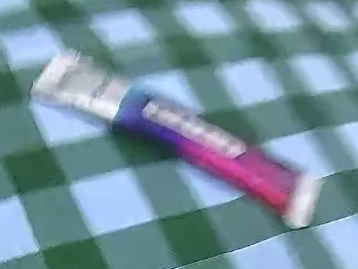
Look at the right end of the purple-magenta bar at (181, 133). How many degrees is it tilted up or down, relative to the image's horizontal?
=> down by 27°
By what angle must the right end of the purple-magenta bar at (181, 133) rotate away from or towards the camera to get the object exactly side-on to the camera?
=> turn it away from the camera by 5°
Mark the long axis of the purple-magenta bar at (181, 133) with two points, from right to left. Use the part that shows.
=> (316, 210) and (38, 70)
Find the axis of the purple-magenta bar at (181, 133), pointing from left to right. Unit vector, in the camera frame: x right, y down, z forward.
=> x=0.90, y=0.44, z=-0.08
